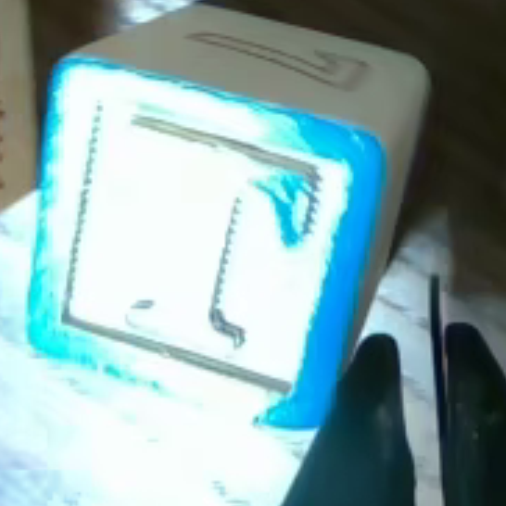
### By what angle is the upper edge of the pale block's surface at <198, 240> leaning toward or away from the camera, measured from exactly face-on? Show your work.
Normal (right, down, forward): [-0.28, 0.32, -0.90]
Result: Toward the camera by 19°

